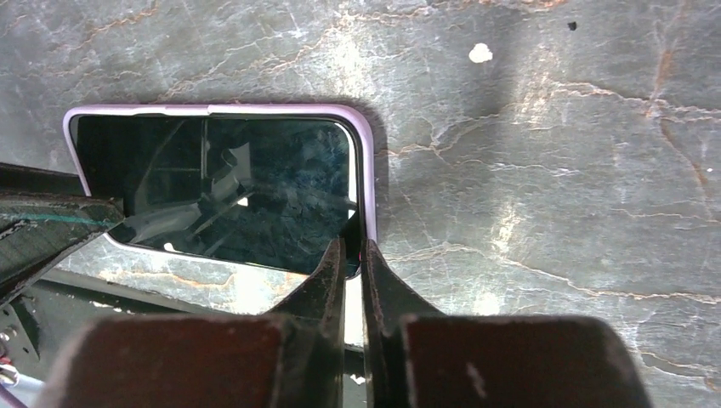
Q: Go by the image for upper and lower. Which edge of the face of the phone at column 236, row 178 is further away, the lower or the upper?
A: The lower edge.
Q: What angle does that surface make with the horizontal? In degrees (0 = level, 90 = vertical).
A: 2°.
